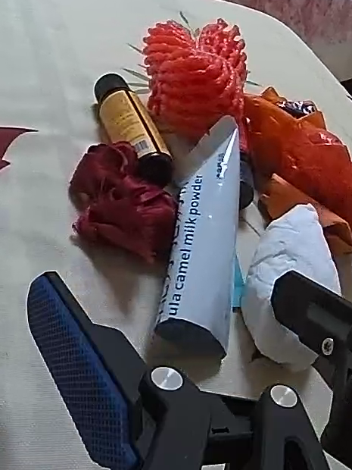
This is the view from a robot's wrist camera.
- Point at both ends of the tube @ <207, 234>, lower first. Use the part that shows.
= <181, 350> and <218, 116>
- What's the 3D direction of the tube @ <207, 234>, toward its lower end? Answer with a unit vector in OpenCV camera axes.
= [-0.17, 0.84, -0.52]
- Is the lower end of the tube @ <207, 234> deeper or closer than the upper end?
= closer
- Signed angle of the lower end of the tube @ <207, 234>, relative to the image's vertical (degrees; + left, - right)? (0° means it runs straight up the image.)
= 9
